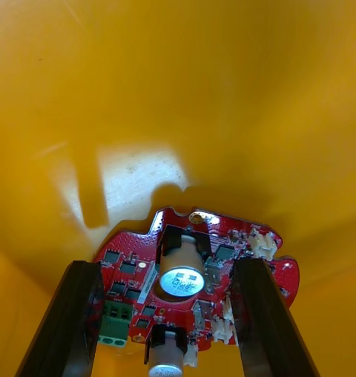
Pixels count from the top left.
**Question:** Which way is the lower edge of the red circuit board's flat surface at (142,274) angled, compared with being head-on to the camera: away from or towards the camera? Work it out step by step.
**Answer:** Normal (right, down, forward): [0.05, 0.56, -0.82]
Result: away from the camera

